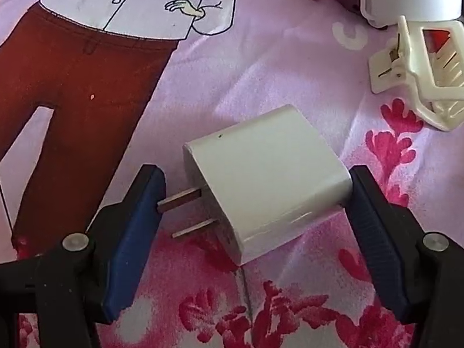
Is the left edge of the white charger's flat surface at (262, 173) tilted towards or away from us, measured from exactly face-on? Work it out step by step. Normal (right, down, forward): (0.07, -0.45, -0.89)
Result: Towards.
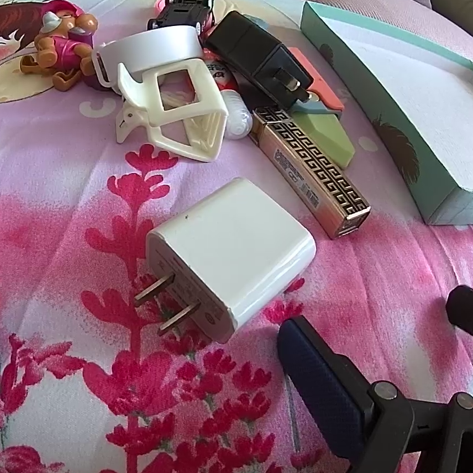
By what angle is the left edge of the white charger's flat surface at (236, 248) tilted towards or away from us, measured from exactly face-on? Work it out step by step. Normal (right, down, forward): (0.24, -0.57, -0.79)
Result: 16 deg towards.
